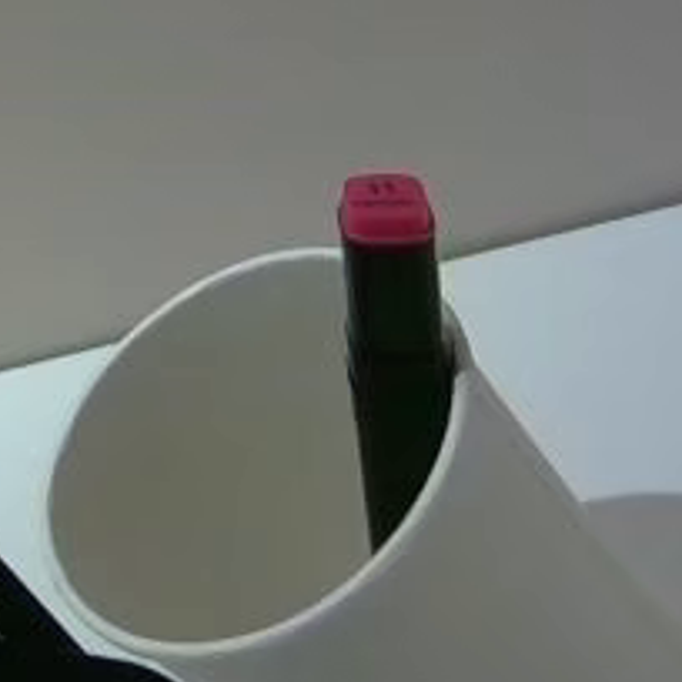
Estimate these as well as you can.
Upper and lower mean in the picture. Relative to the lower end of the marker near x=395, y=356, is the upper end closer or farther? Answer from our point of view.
closer

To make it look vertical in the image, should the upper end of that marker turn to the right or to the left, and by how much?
0 degrees

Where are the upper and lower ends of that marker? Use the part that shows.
x=394, y=174 and x=397, y=550

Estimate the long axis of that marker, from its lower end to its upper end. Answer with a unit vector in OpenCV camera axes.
(0.04, -0.87, -0.49)

